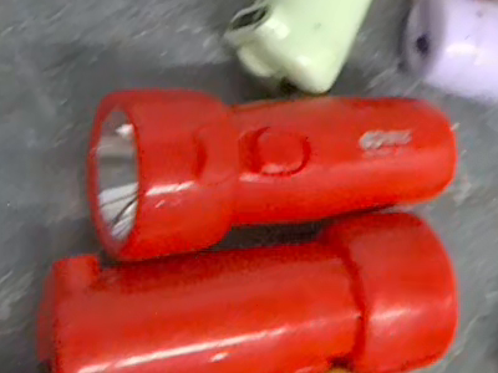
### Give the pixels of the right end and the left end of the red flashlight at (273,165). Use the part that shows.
(455,144) and (88,187)

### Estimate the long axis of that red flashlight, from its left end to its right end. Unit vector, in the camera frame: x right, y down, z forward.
[0.85, -0.10, 0.52]

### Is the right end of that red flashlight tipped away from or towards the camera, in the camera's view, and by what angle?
Away by 34 degrees

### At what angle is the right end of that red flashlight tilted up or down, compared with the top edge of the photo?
Up by 7 degrees

